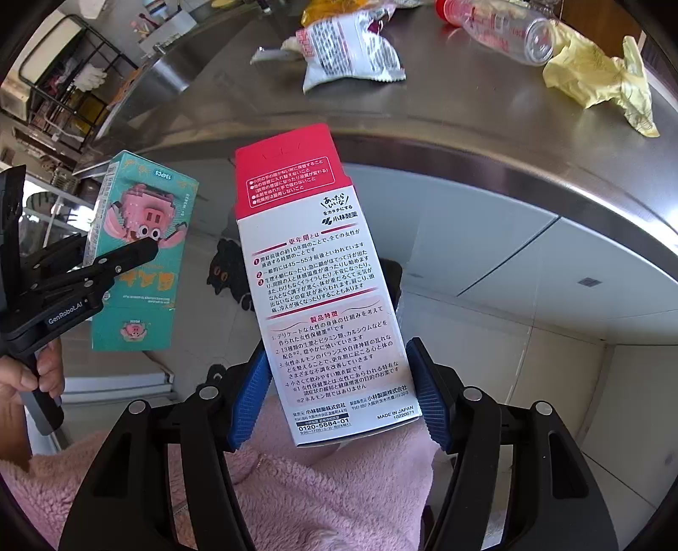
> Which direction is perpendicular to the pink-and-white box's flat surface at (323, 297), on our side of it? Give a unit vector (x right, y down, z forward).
(-0.05, -0.17, -0.99)
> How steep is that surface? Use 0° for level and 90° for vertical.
13 degrees
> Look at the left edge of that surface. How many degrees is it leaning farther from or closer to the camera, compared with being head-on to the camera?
6 degrees farther from the camera
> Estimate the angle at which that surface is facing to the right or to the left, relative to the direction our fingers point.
3 degrees to the left
